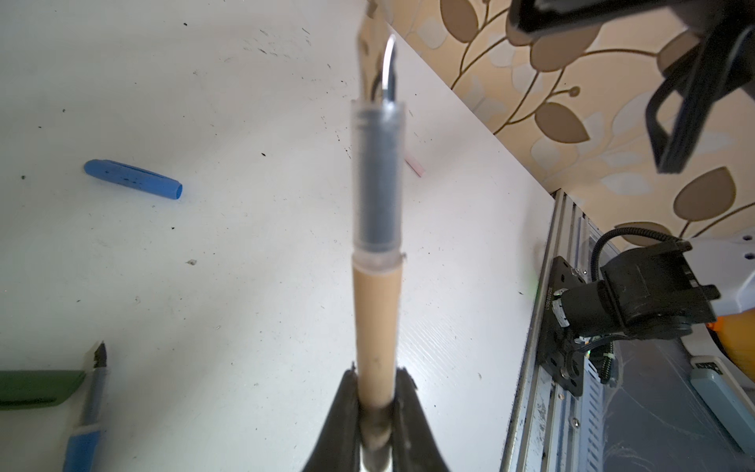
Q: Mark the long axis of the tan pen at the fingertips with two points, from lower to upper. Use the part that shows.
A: (377, 451) and (375, 3)
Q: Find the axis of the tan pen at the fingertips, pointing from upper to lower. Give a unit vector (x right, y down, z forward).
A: (0.00, 0.92, 0.38)
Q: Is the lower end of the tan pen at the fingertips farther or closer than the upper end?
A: Farther
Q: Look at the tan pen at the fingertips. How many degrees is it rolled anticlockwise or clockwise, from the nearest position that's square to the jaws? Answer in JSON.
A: {"direction": "none", "degrees": 0}
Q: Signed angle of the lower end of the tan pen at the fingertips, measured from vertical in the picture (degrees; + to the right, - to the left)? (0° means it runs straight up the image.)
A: 0
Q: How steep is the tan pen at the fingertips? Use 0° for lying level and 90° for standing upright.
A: 45°
